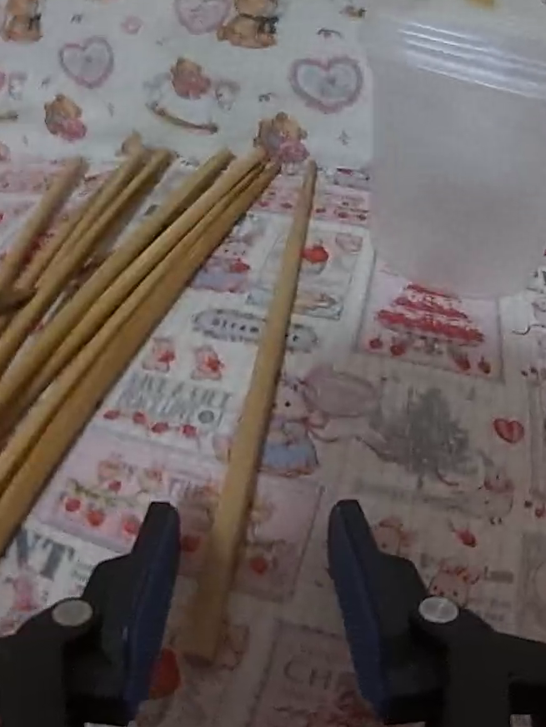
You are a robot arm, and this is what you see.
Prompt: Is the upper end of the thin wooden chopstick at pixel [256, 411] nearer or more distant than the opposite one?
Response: more distant

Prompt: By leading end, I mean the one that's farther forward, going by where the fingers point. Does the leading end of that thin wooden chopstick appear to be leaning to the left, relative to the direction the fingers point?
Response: no

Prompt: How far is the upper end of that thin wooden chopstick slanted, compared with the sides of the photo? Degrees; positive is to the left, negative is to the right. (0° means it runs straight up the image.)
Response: -13

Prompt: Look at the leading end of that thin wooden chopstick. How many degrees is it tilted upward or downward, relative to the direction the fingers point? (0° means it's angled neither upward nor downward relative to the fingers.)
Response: 36 degrees up

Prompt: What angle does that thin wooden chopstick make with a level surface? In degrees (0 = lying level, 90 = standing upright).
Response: 0 degrees

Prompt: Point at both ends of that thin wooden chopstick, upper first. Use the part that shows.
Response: [313, 163] and [197, 659]

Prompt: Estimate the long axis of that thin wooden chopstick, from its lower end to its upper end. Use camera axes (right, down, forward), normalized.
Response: x=0.17, y=-0.74, z=0.66

